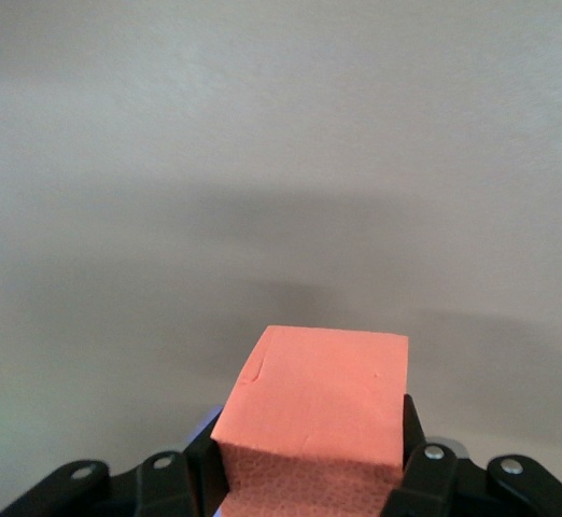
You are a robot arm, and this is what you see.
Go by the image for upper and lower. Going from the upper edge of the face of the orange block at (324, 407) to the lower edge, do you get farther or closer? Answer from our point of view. closer
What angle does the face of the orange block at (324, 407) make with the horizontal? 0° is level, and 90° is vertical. 79°
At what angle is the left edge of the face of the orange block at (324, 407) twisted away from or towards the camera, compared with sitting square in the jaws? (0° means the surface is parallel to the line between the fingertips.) 1° away
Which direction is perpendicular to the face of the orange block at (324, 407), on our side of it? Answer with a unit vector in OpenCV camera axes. x=-0.09, y=-0.90, z=-0.42
